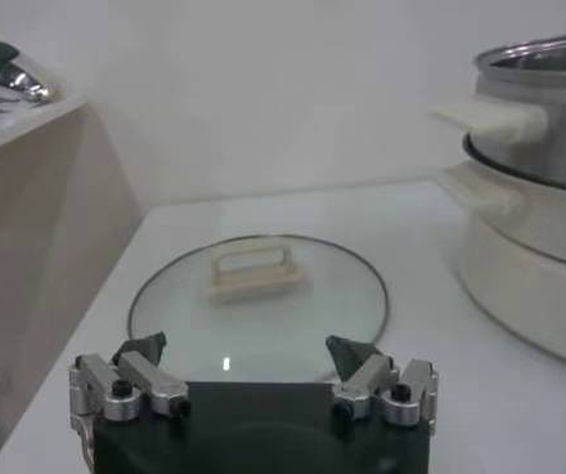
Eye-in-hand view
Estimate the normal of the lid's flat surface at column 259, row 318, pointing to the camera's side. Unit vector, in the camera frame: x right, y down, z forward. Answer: (-0.07, -0.87, -0.48)
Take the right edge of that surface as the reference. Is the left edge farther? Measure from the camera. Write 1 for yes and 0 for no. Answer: 1
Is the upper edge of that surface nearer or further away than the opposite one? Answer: Further away
